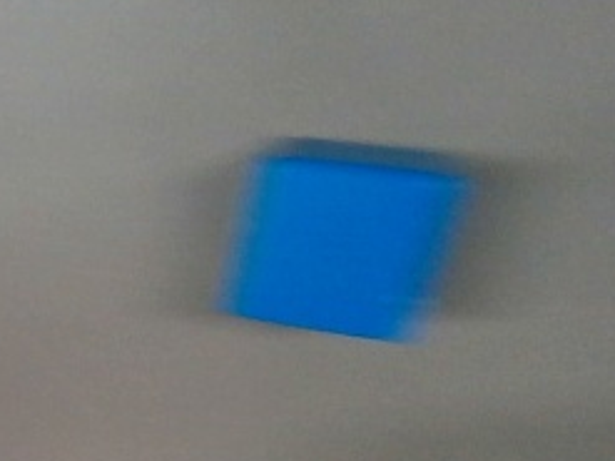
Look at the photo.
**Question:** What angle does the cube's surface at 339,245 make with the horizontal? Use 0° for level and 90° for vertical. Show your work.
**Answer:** Normal (right, down, forward): x=-0.04, y=0.17, z=-0.98
Up: x=-0.08, y=0.21, z=-0.97
Result: 3 deg.

